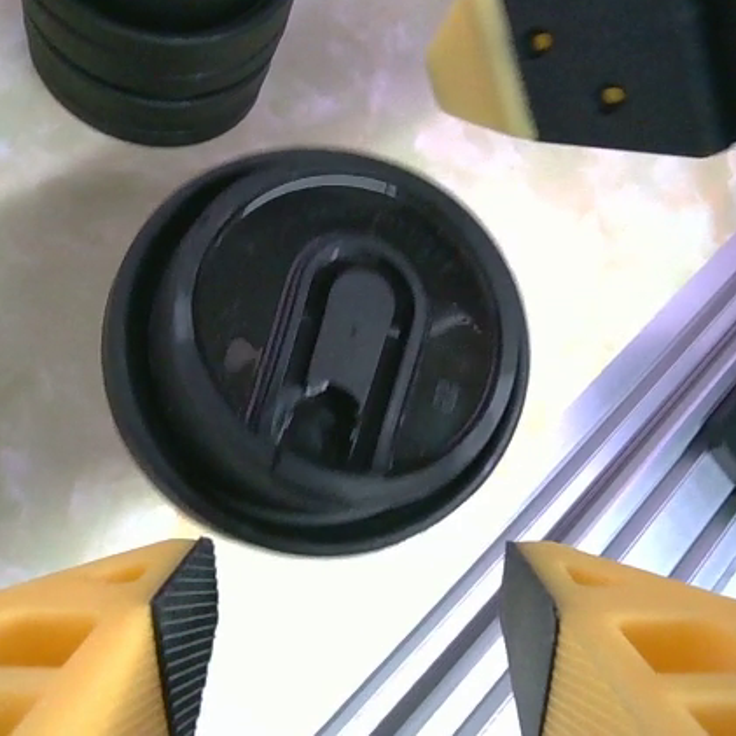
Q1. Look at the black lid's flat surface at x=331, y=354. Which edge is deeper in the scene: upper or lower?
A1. The upper edge

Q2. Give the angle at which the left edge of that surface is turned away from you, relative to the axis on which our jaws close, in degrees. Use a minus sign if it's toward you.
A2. -17

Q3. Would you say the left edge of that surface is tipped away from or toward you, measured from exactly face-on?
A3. Toward me

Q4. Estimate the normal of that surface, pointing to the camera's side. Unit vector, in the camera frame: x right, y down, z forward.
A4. x=0.30, y=-0.30, z=-0.90

